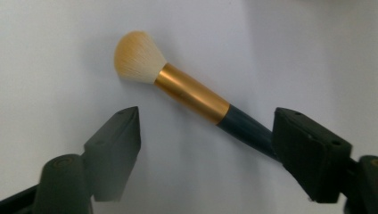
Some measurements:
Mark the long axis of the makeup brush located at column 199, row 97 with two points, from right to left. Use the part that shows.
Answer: column 282, row 151 and column 117, row 45
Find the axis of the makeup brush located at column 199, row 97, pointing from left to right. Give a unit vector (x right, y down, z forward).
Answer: (0.83, 0.53, 0.16)
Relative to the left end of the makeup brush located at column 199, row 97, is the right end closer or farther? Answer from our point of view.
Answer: Farther.
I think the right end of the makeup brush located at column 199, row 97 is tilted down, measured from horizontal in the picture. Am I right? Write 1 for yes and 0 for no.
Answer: 1
